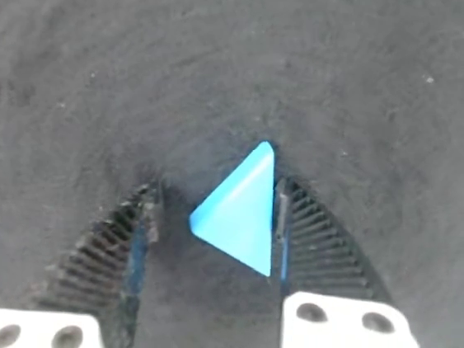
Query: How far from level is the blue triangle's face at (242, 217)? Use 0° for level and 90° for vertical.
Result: 3°
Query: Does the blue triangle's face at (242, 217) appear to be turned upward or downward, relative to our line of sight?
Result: down
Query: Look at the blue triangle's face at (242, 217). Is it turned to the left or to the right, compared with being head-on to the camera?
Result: right
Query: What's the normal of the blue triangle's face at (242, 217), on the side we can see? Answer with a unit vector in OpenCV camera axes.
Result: [0.22, 0.48, -0.85]
